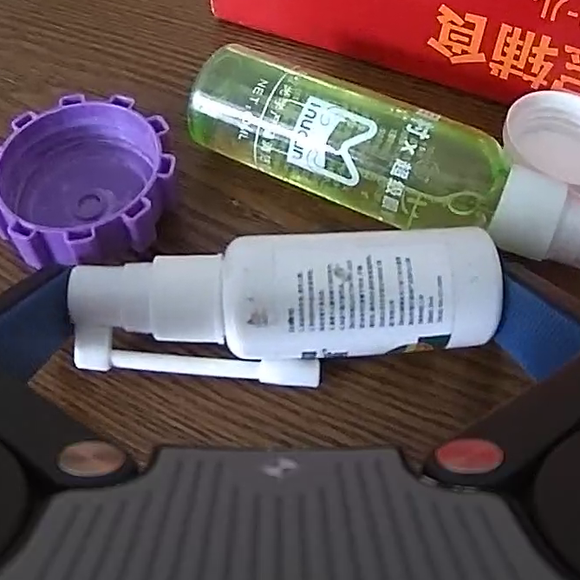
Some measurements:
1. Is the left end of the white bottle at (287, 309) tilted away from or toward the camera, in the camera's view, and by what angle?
away by 8 degrees
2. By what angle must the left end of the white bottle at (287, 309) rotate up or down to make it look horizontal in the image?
turn it up by 7 degrees
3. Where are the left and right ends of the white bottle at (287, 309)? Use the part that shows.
(70, 326) and (502, 275)
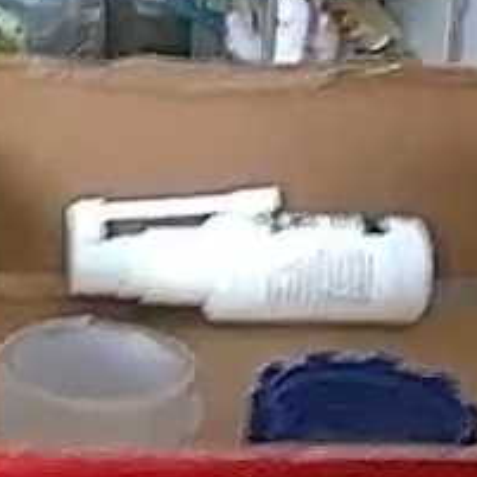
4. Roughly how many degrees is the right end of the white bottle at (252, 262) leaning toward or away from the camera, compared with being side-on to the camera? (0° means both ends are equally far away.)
away by 4 degrees
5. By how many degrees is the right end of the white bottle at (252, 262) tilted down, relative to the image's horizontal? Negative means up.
5
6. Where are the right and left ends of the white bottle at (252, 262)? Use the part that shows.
(436, 278) and (67, 248)
